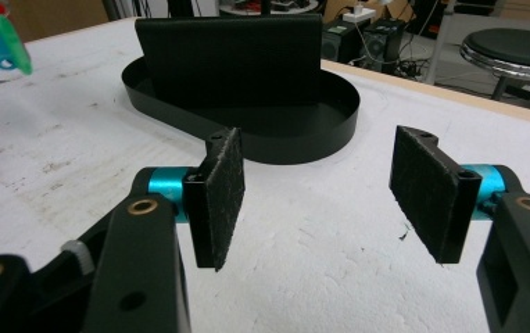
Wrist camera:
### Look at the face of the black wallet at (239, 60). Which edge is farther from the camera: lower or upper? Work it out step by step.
Normal (right, down, forward): x=-0.03, y=0.61, z=-0.79
Result: lower

